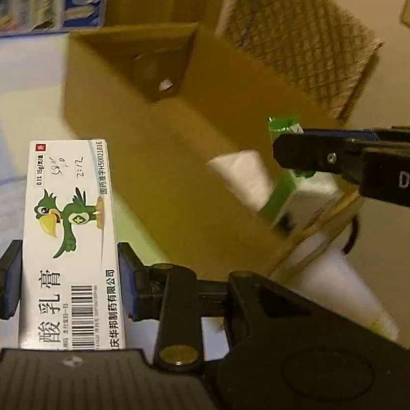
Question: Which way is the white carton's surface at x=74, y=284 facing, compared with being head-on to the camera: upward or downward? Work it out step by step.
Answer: Normal (right, down, forward): x=0.34, y=-0.47, z=-0.81
Result: Upward

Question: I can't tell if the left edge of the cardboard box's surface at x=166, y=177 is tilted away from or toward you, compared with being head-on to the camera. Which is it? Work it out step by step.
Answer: Normal (right, down, forward): x=-0.72, y=0.32, z=-0.62
Result: Away from me

